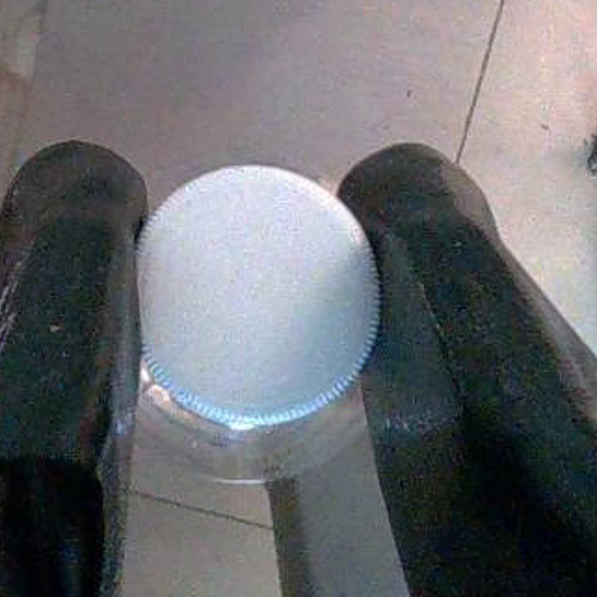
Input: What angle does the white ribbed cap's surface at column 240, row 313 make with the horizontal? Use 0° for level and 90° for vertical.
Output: 17°
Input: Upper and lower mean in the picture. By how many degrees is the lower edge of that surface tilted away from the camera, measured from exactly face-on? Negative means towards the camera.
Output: 0
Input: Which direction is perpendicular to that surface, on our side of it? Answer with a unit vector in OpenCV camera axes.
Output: [0.11, -0.02, -0.99]
